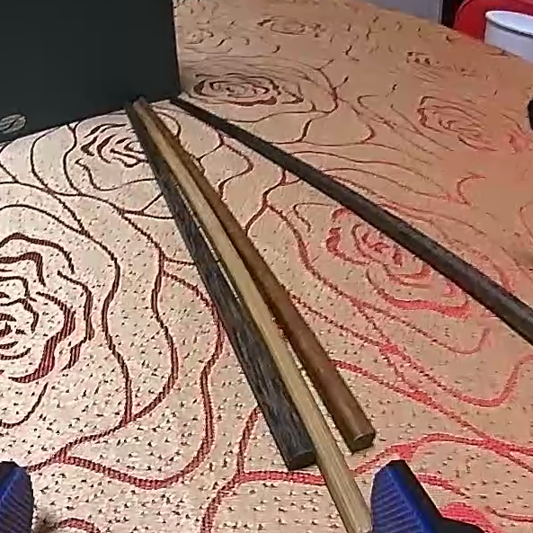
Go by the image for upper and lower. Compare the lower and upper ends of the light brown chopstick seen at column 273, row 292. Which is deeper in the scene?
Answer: Upper.
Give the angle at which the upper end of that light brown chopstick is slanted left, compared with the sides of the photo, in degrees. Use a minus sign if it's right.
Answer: 32
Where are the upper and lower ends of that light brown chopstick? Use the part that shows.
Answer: column 175, row 140 and column 366, row 448
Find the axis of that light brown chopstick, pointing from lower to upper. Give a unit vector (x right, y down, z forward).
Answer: (-0.37, -0.57, 0.74)
